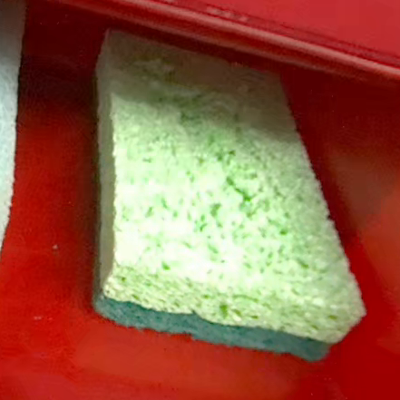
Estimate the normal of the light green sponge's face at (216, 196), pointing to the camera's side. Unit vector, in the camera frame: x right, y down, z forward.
x=0.36, y=-0.71, z=-0.60
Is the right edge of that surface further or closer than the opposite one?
Further
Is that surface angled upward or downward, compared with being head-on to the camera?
Upward
